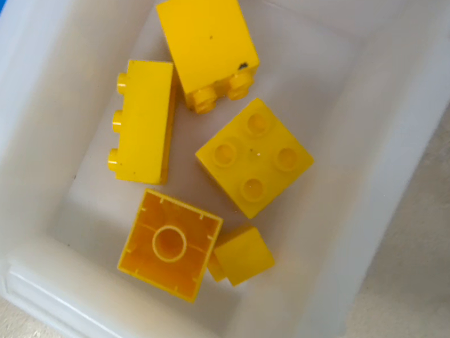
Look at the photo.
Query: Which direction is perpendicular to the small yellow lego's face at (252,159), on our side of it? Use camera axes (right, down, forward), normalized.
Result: x=0.05, y=-0.05, z=-1.00
